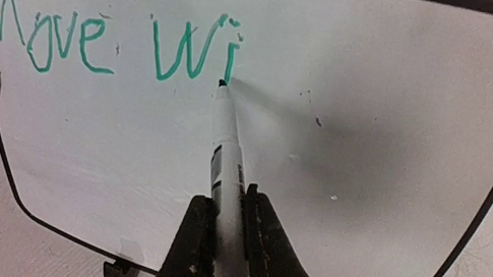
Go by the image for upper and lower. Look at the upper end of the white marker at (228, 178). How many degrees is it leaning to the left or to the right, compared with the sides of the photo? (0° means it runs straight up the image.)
2 degrees to the left.

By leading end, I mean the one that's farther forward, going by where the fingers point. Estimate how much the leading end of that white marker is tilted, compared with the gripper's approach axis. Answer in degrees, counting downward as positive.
1

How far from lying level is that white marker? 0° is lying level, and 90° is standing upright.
22 degrees.

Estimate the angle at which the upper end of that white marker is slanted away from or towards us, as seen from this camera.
45 degrees away from us.

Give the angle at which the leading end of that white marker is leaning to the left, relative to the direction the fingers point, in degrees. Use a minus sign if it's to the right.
1

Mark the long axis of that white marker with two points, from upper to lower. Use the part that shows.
(225, 80) and (230, 276)

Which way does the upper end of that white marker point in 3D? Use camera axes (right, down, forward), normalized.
[-0.06, -0.67, 0.74]

